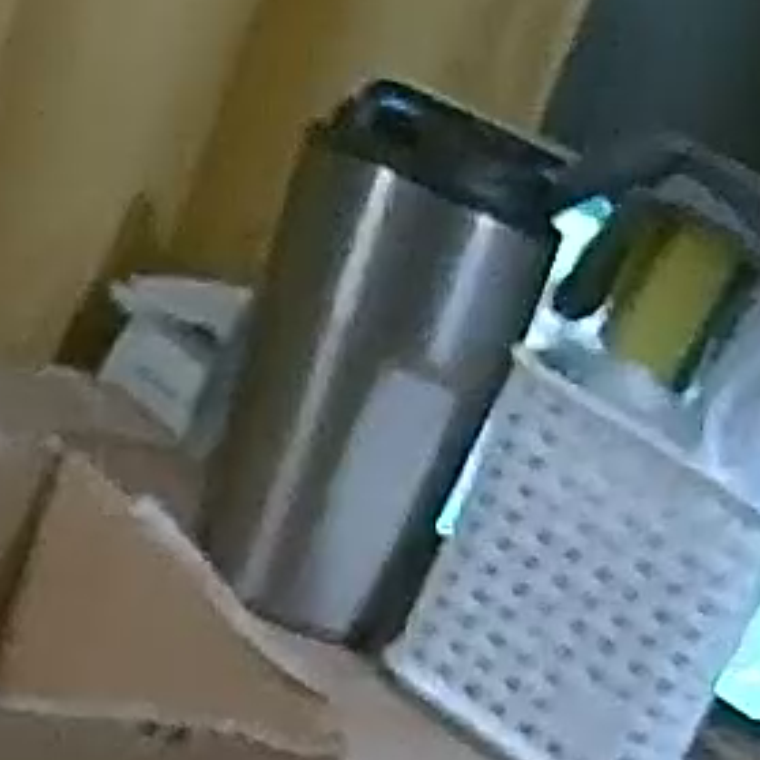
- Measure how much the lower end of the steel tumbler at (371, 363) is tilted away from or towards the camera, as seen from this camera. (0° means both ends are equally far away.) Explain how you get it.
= Ends: lower (267, 620); upper (462, 103)
Axis, upper to lower (right, down, forward): x=-0.39, y=0.89, z=0.22
Result: 13 deg away.
